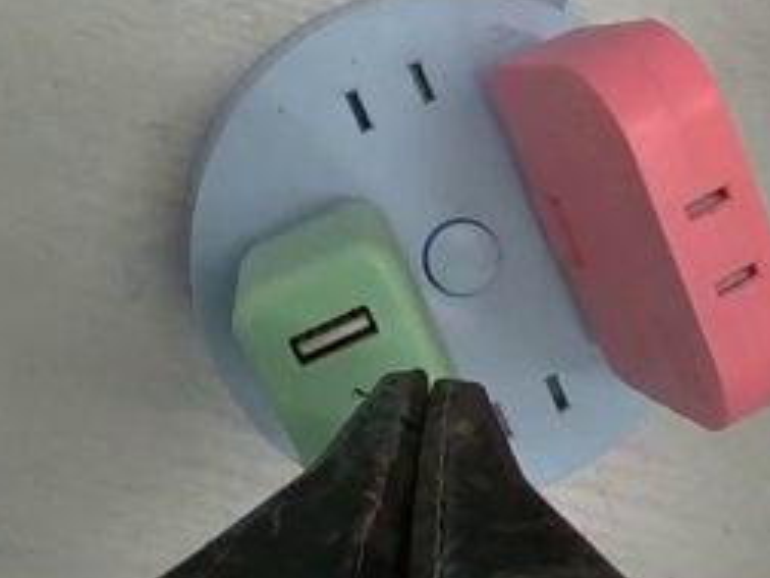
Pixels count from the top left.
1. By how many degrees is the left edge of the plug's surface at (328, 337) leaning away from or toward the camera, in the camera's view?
0°.
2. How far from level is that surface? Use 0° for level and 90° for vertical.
5°.
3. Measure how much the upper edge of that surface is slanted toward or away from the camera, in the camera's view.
Toward by 14°.
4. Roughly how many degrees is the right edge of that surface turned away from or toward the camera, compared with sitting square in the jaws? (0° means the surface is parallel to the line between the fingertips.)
Away by 8°.
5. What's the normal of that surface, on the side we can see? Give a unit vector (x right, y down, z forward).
(0.05, 0.21, -0.98)
